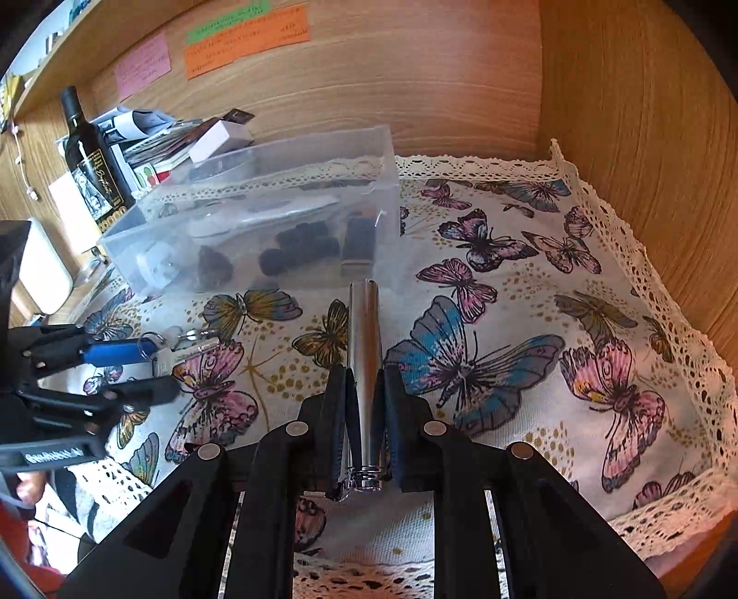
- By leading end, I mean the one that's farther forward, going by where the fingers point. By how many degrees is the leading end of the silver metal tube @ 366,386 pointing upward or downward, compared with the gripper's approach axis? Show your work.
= Ends: upper 361,279; lower 370,490
Axis, lower to upper (right, down, forward): x=-0.05, y=-0.75, z=0.66
Fingers: x=-0.03, y=-0.24, z=0.97
Result: upward by 35 deg
